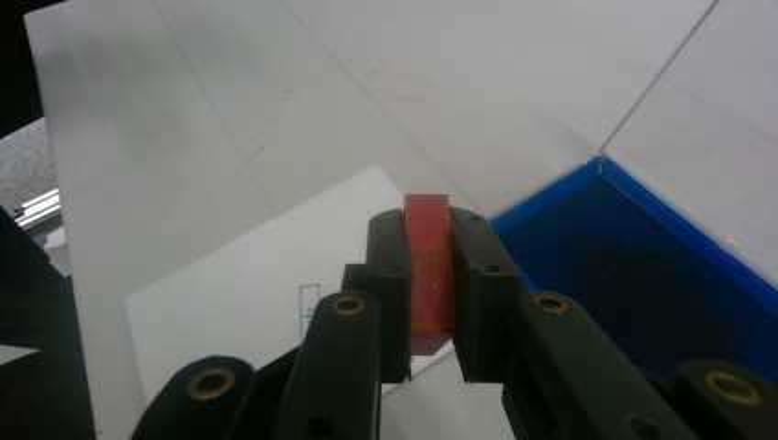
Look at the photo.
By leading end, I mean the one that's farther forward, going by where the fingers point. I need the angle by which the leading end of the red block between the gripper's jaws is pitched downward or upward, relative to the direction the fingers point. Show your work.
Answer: Ends: upper [428, 194]; lower [434, 355]
Axis, lower to upper (right, down, forward): (0.02, -0.85, 0.52)
Fingers: (-0.01, -0.31, 0.95)
Result: upward by 41 deg
